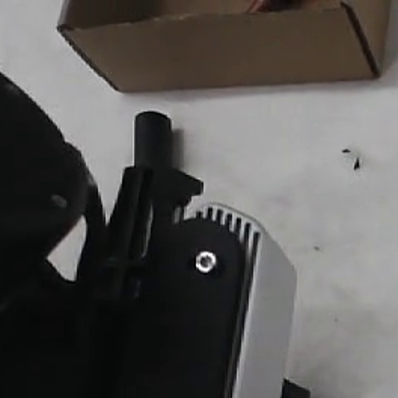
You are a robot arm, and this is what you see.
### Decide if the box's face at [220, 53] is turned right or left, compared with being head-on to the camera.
left

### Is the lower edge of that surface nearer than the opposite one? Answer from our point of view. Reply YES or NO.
NO

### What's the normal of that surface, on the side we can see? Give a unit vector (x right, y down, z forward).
(-0.17, 0.89, -0.42)

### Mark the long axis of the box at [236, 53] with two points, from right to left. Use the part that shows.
[392, 51] and [63, 54]

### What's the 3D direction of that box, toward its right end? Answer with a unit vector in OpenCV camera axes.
(0.91, -0.01, -0.41)

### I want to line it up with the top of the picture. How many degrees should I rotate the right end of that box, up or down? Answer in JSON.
{"turn": "down", "degrees": 1}

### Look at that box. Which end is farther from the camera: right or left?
the left end

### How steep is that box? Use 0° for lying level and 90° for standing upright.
5°

